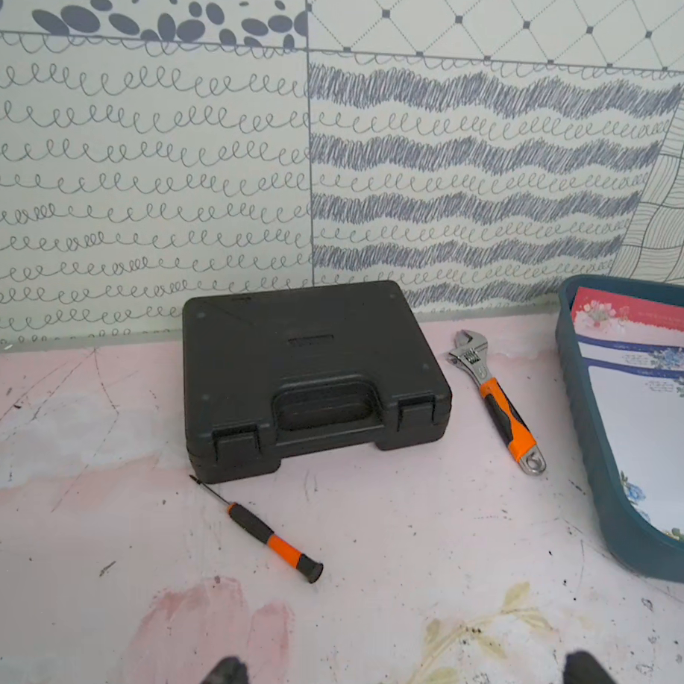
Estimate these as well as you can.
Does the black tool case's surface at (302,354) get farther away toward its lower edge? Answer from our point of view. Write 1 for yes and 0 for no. 0
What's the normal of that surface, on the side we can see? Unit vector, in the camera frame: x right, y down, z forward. x=0.02, y=-0.77, z=-0.63
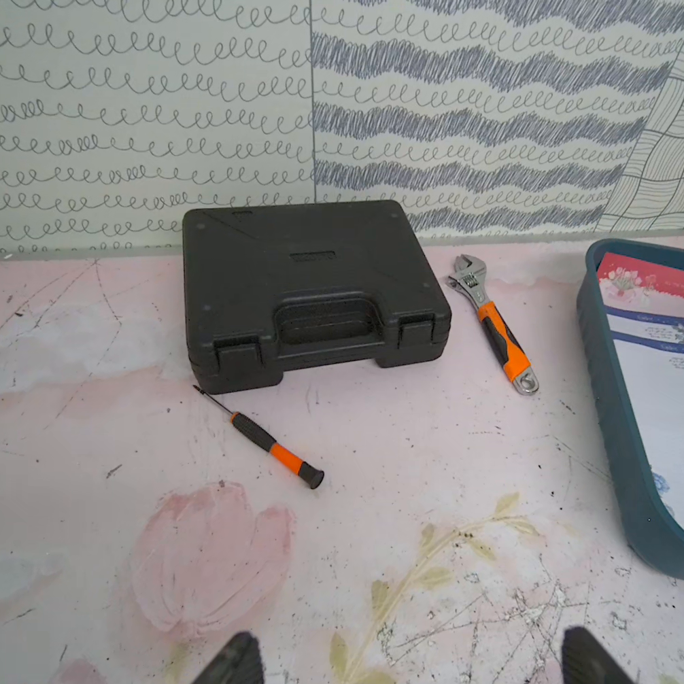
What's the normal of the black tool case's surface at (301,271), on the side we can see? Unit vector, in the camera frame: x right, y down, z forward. x=0.02, y=-0.69, z=-0.72
